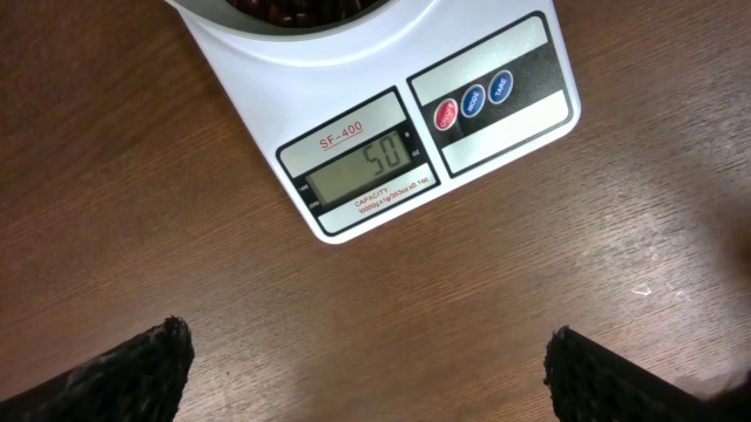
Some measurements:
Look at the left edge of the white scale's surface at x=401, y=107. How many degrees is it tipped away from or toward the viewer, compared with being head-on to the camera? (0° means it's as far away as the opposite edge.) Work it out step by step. Normal (right, down, forward): (0.03, 0.36, -0.93)
Result: Toward the viewer by 5°
